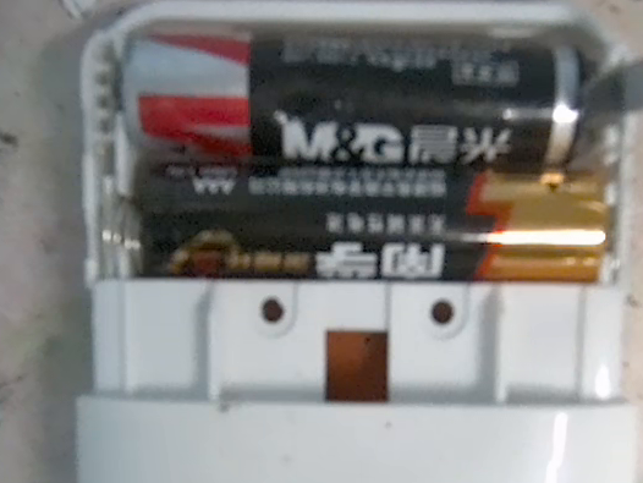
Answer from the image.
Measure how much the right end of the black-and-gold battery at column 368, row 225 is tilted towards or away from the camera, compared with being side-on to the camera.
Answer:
3° away
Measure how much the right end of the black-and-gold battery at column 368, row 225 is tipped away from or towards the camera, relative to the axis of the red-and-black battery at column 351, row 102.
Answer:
1° away
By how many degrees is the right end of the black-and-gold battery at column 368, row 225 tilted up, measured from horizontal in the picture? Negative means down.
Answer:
-2
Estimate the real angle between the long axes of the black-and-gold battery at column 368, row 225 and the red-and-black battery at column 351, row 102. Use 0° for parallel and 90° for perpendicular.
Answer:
2°
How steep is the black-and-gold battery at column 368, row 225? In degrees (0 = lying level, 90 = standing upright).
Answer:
1°
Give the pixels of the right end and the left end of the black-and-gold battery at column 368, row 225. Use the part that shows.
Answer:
column 611, row 232 and column 127, row 218
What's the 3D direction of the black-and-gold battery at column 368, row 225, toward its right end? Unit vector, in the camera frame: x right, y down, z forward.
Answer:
x=1.00, y=0.03, z=0.00
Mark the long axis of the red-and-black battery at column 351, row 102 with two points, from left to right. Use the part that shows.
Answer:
column 121, row 87 and column 578, row 118
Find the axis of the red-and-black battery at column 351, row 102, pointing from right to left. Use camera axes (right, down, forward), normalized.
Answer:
x=-1.00, y=-0.06, z=0.02
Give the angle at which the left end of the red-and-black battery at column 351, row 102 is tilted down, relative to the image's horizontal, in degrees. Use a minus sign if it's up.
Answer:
-4
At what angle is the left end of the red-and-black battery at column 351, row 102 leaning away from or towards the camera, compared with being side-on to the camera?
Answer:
0°
